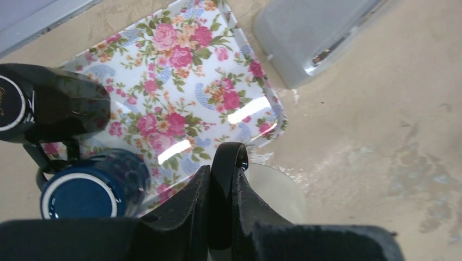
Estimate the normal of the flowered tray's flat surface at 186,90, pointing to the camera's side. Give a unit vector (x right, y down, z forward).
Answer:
[0.07, 0.07, -1.00]
